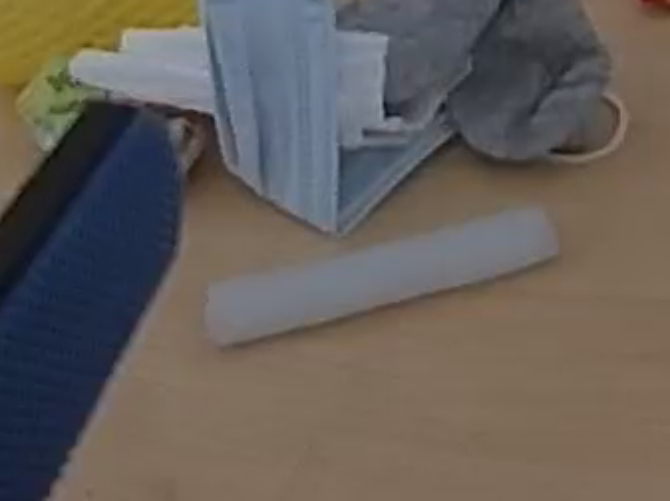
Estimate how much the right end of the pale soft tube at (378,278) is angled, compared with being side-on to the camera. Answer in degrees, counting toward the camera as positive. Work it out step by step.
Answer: Ends: right (555,231); left (201,319)
Axis, left to right (right, down, forward): (0.97, -0.26, -0.04)
Result: 1
